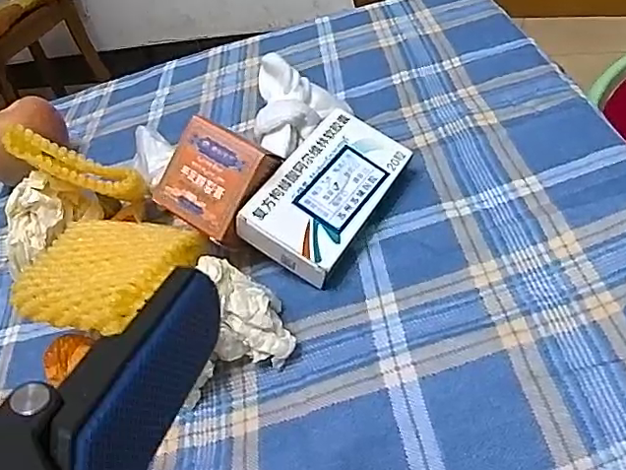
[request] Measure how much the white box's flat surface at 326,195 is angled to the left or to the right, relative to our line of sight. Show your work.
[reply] Normal (right, down, forward): x=0.14, y=-0.51, z=-0.85
Result: 11° right
